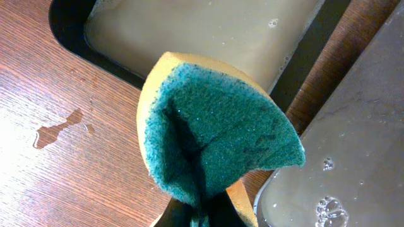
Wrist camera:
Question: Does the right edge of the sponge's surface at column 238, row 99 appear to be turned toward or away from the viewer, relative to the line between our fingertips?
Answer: Away from the viewer

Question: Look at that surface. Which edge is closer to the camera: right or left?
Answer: The left edge

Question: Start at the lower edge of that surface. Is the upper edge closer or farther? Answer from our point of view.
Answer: Closer

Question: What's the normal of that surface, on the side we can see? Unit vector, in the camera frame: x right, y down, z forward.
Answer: [0.17, 0.28, -0.95]

